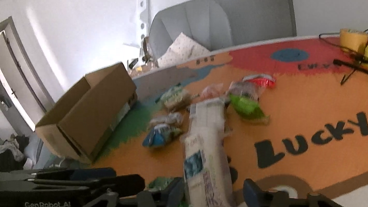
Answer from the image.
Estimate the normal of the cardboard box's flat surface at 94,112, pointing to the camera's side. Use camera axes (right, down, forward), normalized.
(0.84, -0.17, -0.51)

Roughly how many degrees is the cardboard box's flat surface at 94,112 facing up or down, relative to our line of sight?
up by 12 degrees

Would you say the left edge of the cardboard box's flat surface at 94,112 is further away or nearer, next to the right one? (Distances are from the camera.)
nearer

